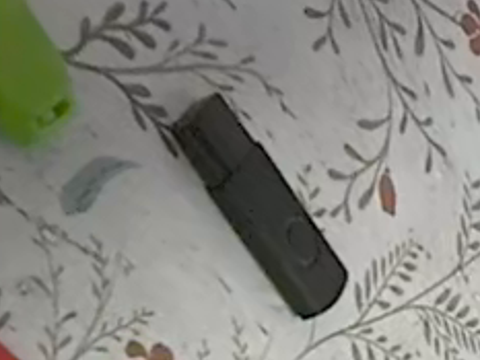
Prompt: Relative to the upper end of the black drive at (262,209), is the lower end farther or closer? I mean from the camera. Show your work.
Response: Ends: lower (332,307); upper (189,106)
Axis, upper to lower (right, down, forward): x=0.58, y=0.80, z=0.17
Result: Farther

